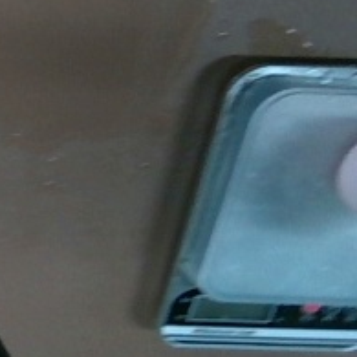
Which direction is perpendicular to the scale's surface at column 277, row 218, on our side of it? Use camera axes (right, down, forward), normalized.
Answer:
[0.41, 0.51, -0.75]
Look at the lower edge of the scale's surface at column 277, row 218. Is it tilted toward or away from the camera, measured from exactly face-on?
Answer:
Away.
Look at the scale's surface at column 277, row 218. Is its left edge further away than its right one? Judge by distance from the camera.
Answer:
No.
